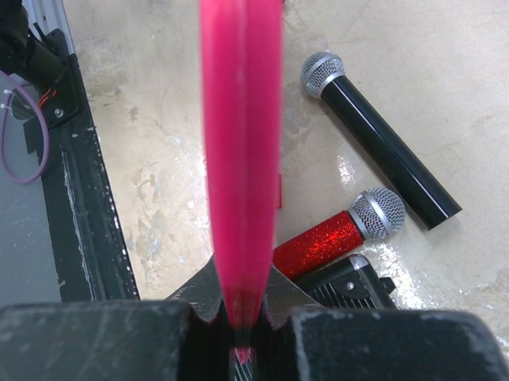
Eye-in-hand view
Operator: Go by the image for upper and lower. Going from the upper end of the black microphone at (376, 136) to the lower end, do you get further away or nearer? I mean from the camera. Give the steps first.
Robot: Ends: lower (445, 219); upper (309, 57)
Axis, upper to lower (right, down, forward): x=0.50, y=0.79, z=-0.35
Result: nearer
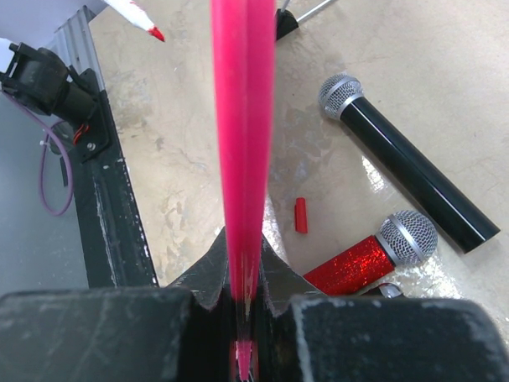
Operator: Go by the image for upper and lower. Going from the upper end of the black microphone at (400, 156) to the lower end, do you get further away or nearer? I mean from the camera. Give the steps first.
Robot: Ends: lower (482, 242); upper (326, 80)
Axis, upper to lower (right, down, forward): x=0.50, y=0.76, z=-0.42
Result: nearer
